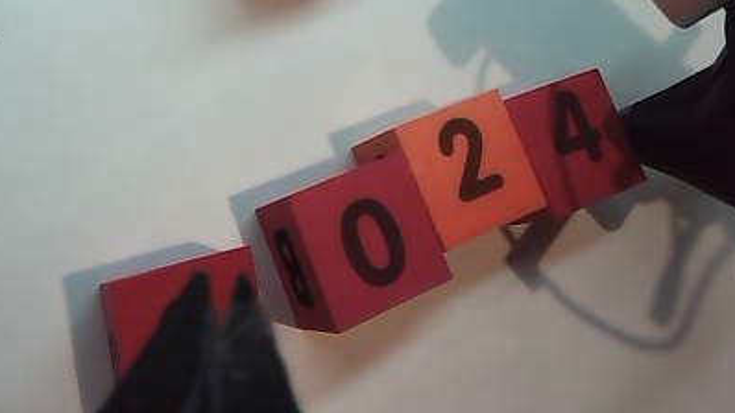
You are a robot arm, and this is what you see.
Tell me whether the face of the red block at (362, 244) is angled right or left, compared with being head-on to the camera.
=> right
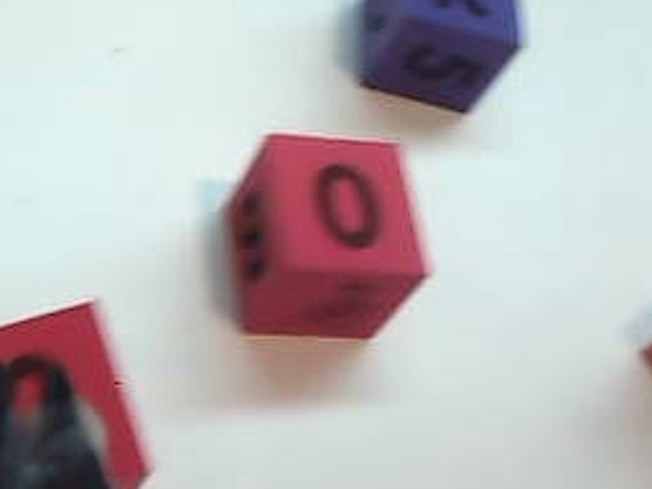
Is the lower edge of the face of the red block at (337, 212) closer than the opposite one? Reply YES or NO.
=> YES
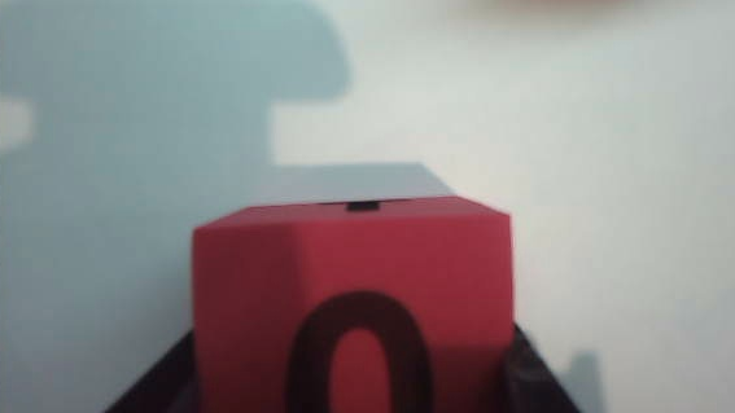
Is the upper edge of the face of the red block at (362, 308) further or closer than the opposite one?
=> closer
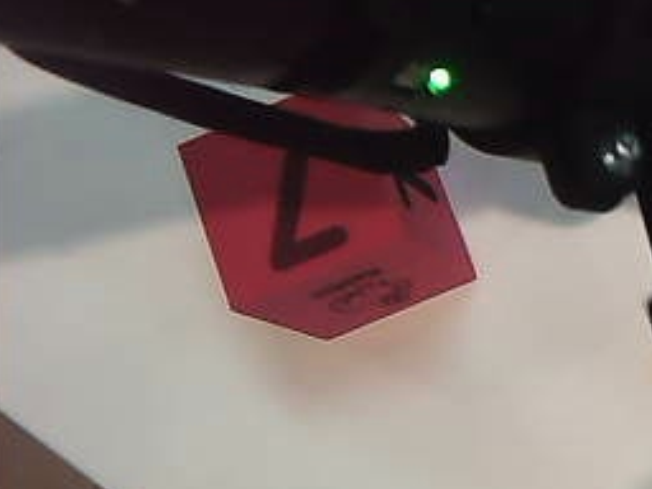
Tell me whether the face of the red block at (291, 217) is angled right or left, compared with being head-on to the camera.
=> left
